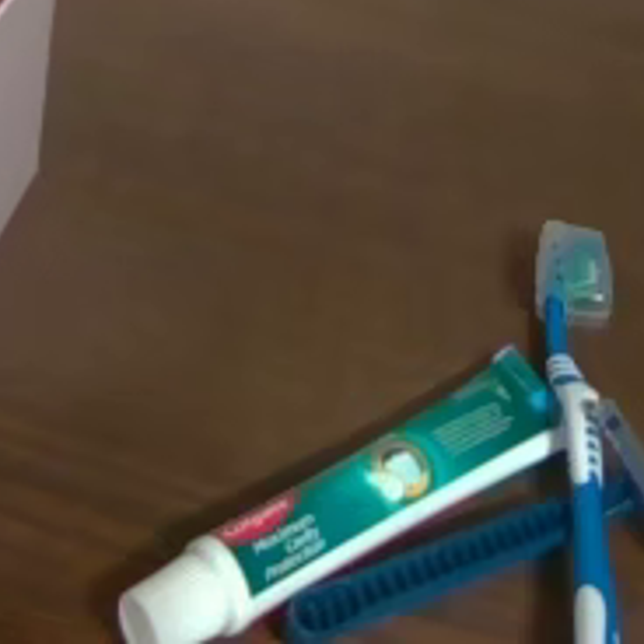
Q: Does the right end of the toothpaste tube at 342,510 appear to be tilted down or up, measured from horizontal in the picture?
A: up
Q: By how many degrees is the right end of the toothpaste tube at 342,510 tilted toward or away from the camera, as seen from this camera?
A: away by 37 degrees
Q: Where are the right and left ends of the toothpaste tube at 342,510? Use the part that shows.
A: 552,397 and 121,627
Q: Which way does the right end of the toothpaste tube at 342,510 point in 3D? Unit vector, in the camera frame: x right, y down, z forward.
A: x=0.73, y=-0.27, z=0.62
